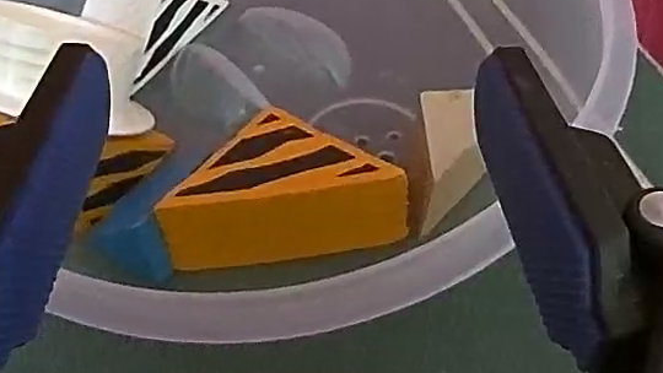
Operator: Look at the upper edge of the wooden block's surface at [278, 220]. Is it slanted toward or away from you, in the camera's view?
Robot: toward me
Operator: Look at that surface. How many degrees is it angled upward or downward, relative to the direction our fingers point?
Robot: 5 degrees downward
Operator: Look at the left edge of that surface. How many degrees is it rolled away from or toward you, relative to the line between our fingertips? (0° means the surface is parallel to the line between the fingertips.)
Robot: 4 degrees toward me
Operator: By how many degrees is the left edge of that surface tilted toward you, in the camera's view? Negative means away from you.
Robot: 5
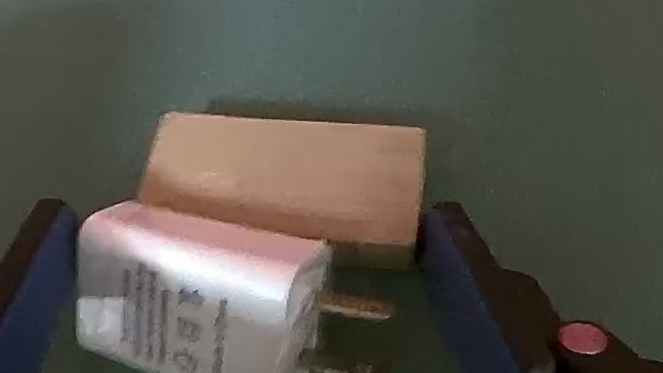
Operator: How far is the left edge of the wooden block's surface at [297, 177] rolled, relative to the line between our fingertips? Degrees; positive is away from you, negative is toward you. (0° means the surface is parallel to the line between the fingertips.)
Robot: 14
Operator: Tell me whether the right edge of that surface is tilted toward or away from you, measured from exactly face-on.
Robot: toward me
